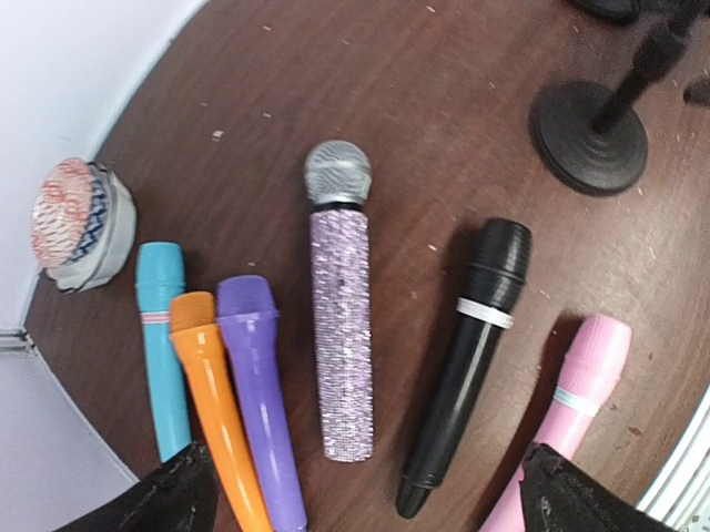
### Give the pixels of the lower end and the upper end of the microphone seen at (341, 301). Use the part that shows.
(343, 462) and (341, 141)

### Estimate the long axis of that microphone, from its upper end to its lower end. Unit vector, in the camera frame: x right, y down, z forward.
x=0.01, y=1.00, z=-0.08

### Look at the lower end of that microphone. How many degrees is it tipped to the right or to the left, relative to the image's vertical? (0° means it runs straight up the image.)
1 deg right

